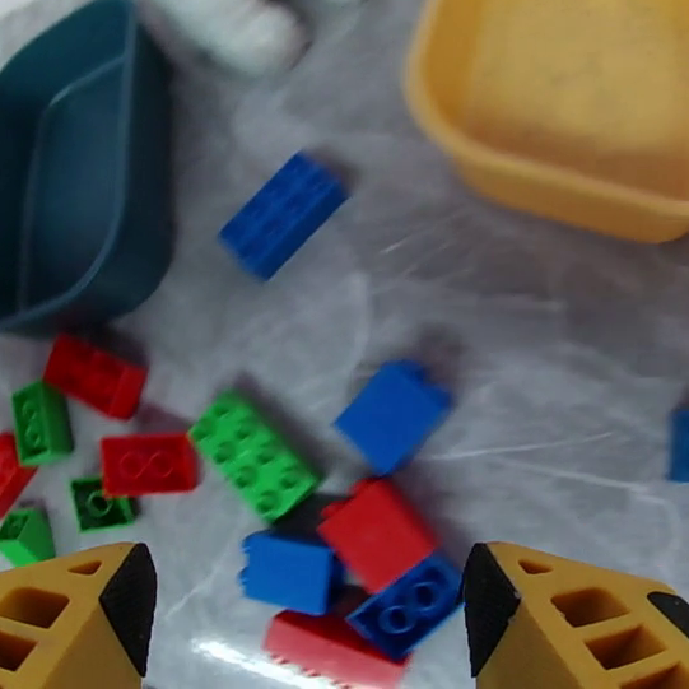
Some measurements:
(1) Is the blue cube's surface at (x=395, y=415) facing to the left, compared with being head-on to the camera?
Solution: Yes
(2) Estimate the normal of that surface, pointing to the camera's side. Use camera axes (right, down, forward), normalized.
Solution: (-0.28, -0.19, -0.94)
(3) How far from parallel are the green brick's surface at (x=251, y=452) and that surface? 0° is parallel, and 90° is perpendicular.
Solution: 1 degree
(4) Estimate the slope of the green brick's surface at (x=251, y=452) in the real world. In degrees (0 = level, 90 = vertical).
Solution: 1 degree
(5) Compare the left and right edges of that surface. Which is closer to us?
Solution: Right
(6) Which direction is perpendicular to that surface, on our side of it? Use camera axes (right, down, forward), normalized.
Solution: (-0.28, -0.18, -0.95)
